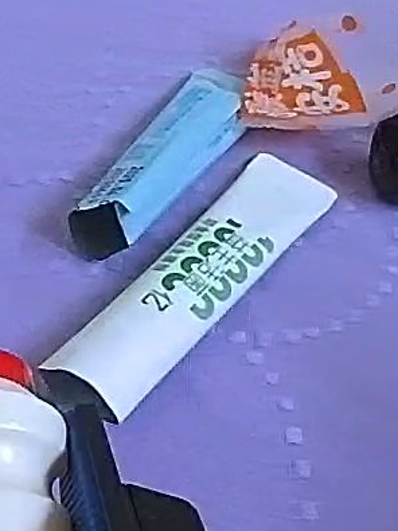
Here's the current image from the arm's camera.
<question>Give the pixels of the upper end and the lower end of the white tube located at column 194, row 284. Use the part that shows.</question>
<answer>column 306, row 162 and column 78, row 402</answer>
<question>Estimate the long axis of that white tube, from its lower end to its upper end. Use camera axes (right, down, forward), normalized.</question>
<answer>x=0.49, y=-0.50, z=0.72</answer>
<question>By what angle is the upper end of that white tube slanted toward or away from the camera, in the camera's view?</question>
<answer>away by 47 degrees</answer>
